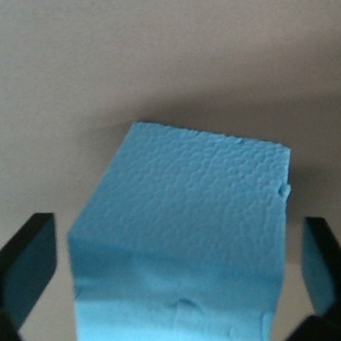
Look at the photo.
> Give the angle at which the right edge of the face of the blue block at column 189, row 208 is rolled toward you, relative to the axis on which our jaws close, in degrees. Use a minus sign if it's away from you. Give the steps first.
Normal (right, down, forward): [0.01, -0.73, -0.68]
Line between the fingertips: [1.00, -0.01, -0.09]
Result: -5
